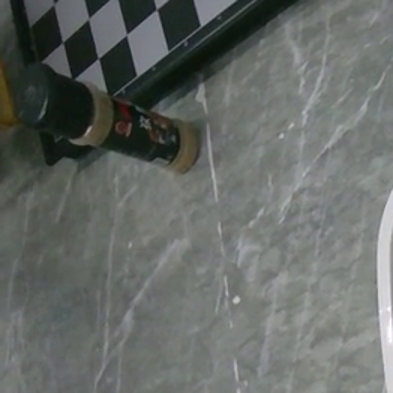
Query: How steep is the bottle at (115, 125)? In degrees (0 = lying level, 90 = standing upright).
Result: 89°
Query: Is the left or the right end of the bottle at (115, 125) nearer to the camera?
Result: left
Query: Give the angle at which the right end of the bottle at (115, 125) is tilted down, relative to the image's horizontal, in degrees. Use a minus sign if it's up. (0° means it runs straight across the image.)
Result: 18
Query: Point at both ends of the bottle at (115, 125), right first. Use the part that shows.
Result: (198, 152) and (15, 92)
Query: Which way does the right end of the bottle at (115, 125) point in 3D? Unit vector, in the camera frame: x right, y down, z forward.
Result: (0.77, 0.16, 0.61)
